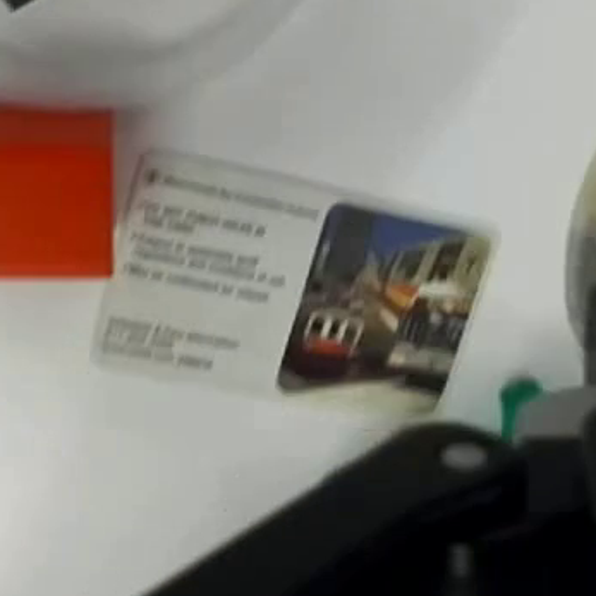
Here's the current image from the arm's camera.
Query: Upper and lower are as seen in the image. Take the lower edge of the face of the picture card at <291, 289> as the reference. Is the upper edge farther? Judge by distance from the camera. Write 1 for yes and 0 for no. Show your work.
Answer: Normal (right, down, forward): (0.11, 0.41, -0.90)
Result: 0
